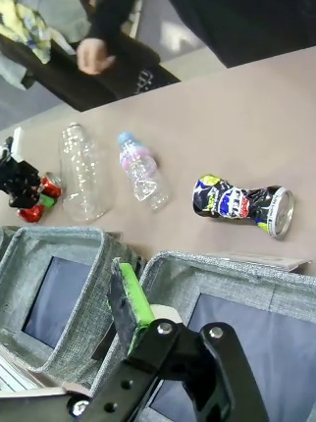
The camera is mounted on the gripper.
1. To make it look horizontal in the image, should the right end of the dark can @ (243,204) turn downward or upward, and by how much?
turn it upward by 11°
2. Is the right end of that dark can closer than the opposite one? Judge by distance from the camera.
yes
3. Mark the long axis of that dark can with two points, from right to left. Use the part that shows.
(292,214) and (193,194)
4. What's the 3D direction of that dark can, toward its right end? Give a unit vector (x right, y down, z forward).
(0.69, 0.18, -0.70)
